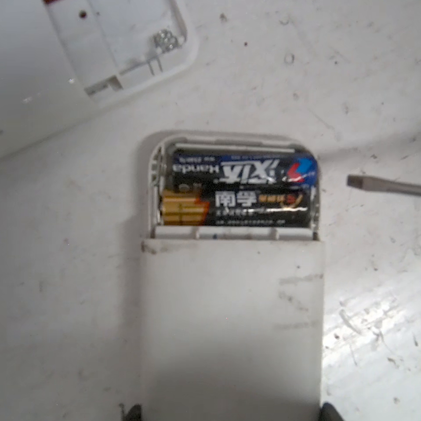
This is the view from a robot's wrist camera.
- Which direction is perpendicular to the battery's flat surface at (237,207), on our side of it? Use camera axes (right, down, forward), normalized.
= (0.01, -0.06, -1.00)
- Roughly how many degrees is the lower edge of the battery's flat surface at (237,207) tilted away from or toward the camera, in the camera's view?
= 4° toward
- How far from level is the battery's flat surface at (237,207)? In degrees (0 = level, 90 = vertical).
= 1°
